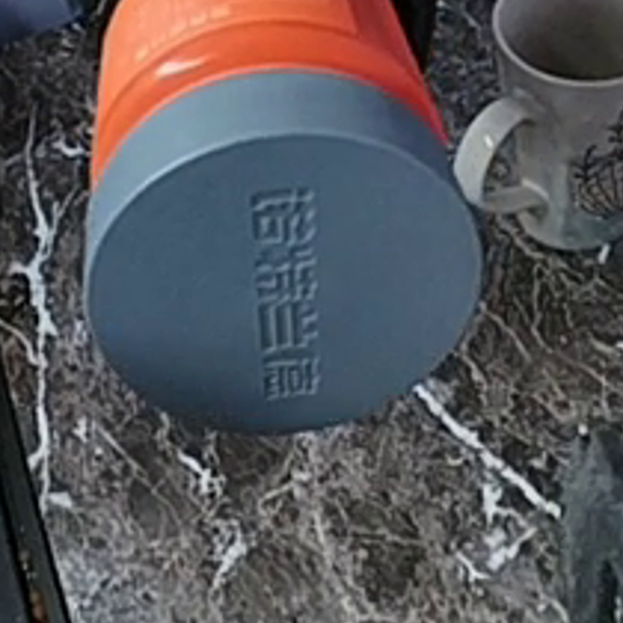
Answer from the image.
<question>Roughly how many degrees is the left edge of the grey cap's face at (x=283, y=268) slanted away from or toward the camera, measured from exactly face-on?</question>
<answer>Toward by 8 deg.</answer>
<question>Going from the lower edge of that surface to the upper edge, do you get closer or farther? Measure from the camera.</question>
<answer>Closer.</answer>
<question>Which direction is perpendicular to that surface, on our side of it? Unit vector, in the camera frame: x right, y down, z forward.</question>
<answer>[0.13, 0.63, -0.77]</answer>
